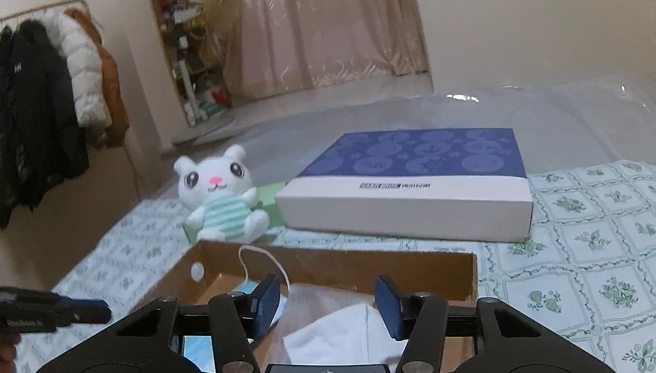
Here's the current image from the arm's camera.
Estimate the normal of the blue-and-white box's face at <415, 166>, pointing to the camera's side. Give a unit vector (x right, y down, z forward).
x=-0.24, y=-0.88, z=-0.42
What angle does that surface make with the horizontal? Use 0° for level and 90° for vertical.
1 deg
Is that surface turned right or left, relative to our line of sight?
left
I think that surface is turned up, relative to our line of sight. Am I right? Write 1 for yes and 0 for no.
1
